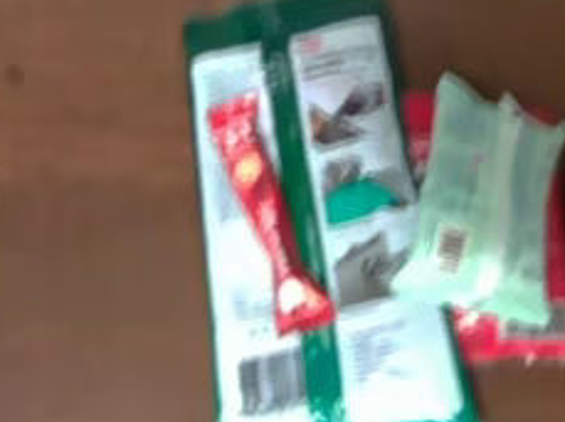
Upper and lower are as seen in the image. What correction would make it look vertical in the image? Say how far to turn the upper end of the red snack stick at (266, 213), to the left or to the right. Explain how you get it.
Ends: upper (225, 101); lower (310, 331)
Result: Turn it right by 20 deg
